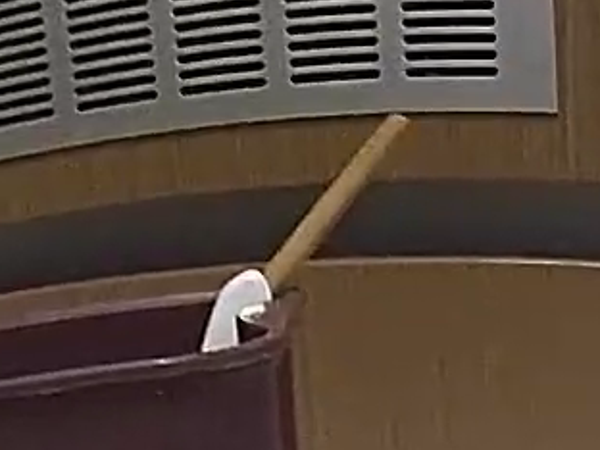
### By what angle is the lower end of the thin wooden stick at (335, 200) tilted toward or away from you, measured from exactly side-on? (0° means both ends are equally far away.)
toward me by 19°

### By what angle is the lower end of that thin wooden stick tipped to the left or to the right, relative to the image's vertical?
to the left by 38°

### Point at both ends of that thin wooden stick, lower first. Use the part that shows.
(268, 288) and (404, 114)

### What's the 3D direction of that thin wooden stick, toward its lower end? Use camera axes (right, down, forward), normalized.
[-0.54, 0.79, -0.30]

